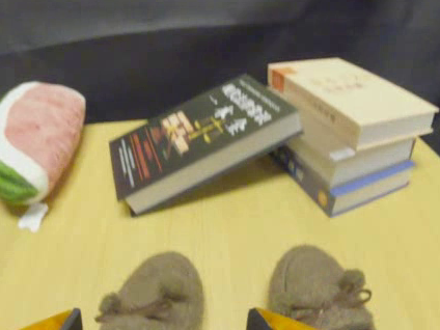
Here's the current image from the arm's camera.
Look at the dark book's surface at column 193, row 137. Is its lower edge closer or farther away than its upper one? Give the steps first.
Normal (right, down, forward): [-0.35, -0.66, -0.67]
Result: Closer

